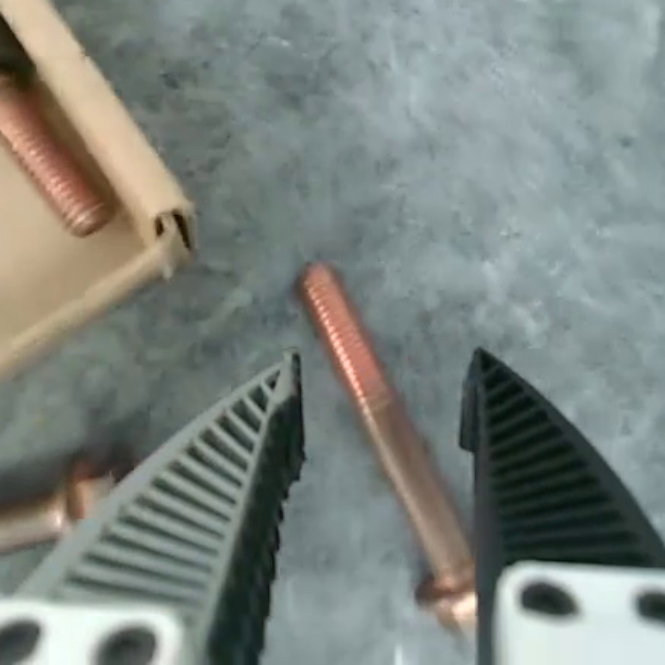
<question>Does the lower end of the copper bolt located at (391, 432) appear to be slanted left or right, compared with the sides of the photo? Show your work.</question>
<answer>Ends: lower (483, 617); upper (309, 265)
Result: right</answer>
